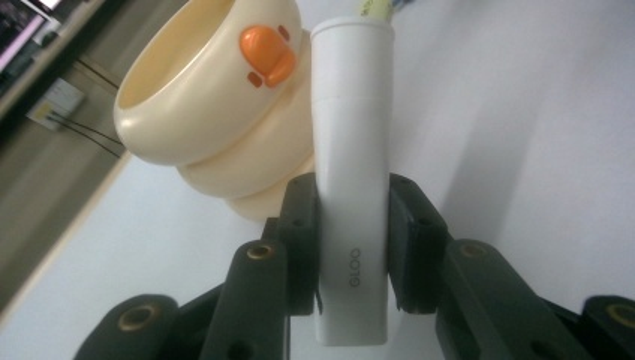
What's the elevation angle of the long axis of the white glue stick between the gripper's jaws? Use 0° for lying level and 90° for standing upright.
31 degrees
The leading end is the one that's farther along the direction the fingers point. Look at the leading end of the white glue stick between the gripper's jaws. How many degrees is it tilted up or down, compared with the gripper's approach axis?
Up by 75 degrees
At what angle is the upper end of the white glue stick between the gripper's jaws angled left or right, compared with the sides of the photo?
0 degrees
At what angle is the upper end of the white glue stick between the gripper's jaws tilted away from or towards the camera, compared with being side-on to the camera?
Towards by 3 degrees
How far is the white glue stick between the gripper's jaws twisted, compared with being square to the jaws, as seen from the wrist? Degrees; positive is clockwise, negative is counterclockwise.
0
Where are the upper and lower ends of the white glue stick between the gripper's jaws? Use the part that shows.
352,14 and 349,347
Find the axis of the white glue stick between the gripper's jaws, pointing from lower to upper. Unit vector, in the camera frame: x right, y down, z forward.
[0.00, -1.00, -0.04]
